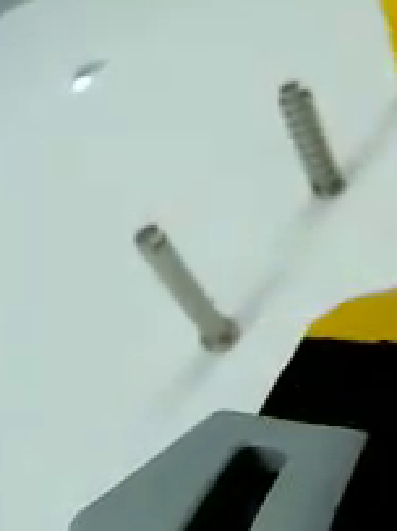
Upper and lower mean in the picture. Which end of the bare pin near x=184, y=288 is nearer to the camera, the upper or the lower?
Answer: upper
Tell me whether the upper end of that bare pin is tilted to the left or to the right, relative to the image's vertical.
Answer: left
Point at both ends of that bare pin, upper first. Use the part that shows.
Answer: x=141, y=226 and x=230, y=347
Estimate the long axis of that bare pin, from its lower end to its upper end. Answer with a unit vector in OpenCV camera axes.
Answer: [-0.42, -0.65, -0.63]
